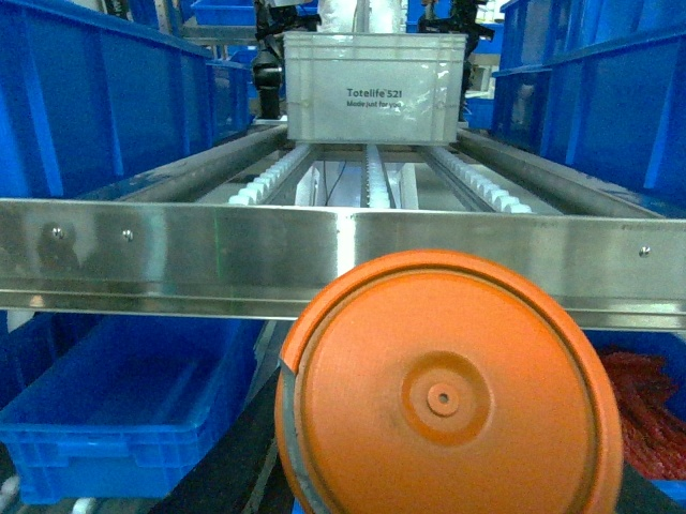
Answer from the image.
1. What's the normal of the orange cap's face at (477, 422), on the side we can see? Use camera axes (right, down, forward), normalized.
x=-0.01, y=-0.16, z=-0.99
